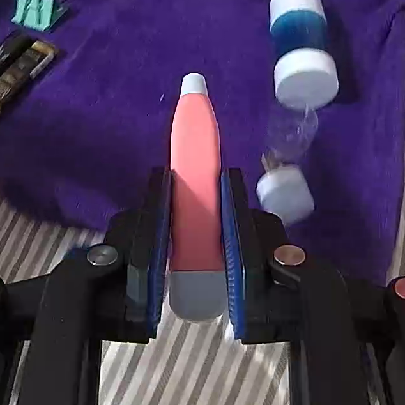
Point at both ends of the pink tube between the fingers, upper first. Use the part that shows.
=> x=195, y=73 and x=196, y=321
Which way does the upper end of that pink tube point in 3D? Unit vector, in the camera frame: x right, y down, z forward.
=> (-0.01, -0.95, 0.30)
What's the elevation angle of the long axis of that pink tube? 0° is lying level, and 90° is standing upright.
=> 5°
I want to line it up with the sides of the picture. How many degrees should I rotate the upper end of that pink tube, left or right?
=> 0°
